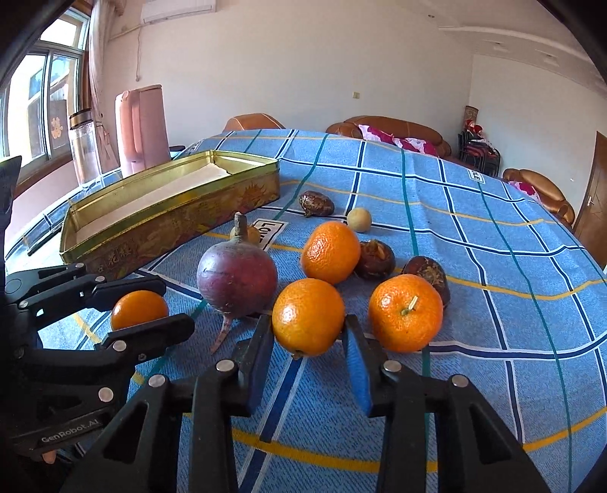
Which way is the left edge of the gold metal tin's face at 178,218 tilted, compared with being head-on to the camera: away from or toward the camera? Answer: Toward the camera.
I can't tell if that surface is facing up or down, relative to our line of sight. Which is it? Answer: Down.
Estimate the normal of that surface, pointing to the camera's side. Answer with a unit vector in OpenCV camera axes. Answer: [0.77, 0.38, -0.51]
